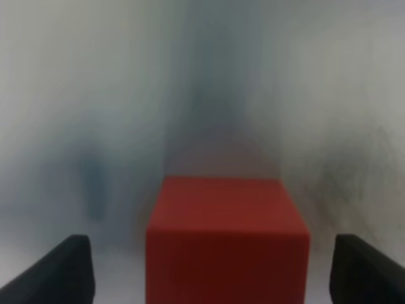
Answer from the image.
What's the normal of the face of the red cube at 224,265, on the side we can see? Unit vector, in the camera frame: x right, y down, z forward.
x=-0.02, y=0.19, z=-0.98
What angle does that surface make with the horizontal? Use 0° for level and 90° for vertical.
5°
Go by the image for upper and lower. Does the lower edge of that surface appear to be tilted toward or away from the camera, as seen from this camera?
Away
